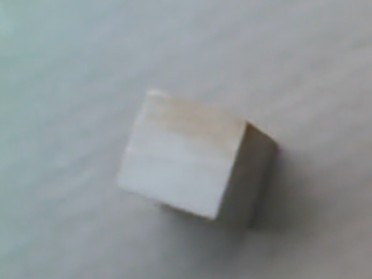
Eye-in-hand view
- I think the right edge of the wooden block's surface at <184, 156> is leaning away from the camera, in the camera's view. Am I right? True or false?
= False.
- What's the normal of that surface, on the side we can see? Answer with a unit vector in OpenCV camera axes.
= [-0.38, -0.19, -0.91]
